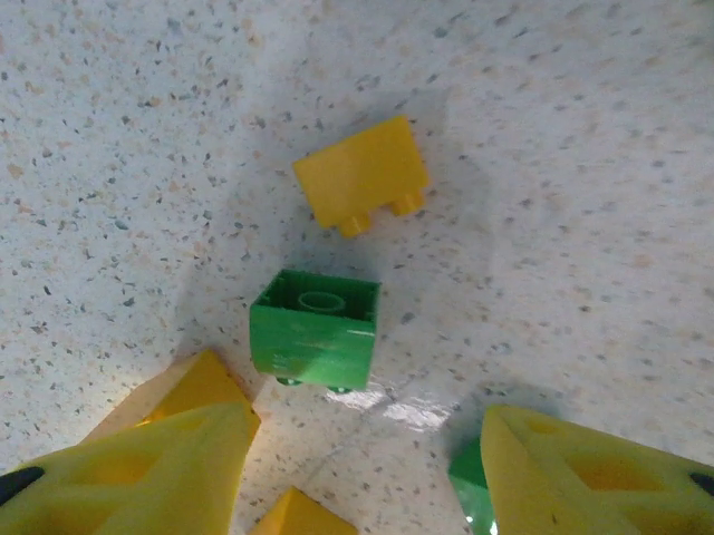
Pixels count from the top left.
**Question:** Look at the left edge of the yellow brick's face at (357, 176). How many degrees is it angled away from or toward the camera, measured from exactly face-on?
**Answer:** 5 degrees away from the camera

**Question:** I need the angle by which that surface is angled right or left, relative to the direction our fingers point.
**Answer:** 4 degrees left

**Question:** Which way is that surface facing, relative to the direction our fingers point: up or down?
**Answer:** up

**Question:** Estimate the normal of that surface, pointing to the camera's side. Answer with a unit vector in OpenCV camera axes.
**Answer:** [-0.08, 0.28, -0.96]

